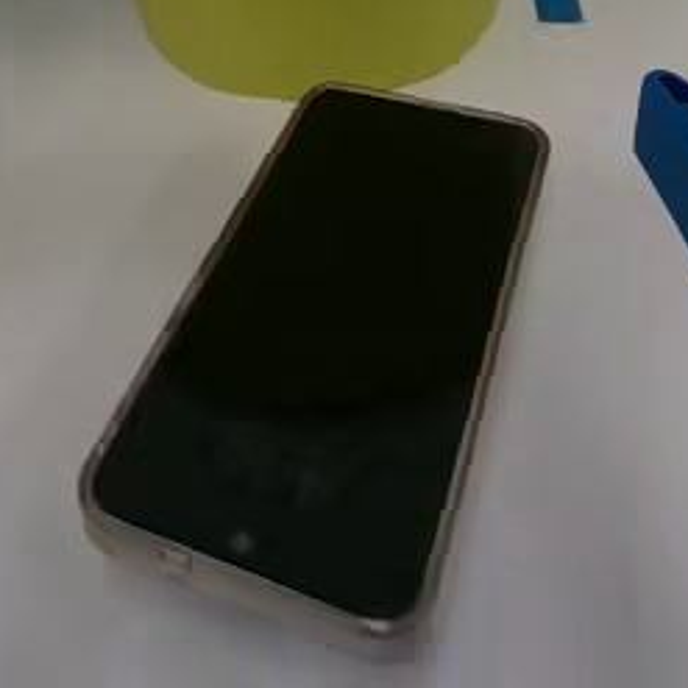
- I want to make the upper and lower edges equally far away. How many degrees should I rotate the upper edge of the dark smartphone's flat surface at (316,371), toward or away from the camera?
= turn it 41 degrees toward the camera
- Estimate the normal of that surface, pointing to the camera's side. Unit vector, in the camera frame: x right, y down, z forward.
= [-0.02, -0.67, -0.75]
